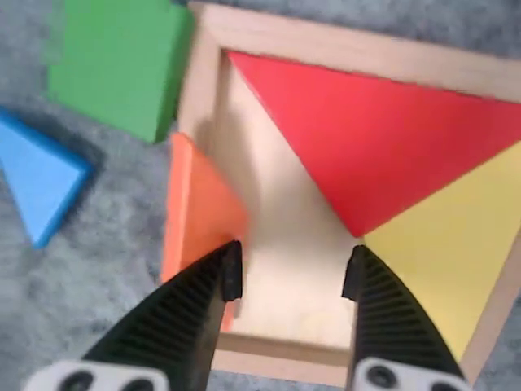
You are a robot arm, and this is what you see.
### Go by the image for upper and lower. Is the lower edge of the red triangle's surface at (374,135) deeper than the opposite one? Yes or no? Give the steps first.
Normal (right, down, forward): [-0.07, 0.34, -0.94]
Result: yes

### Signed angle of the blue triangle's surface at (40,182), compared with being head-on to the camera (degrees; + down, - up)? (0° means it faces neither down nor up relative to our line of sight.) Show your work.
Normal (right, down, forward): [-0.03, 0.31, -0.95]
Result: 19

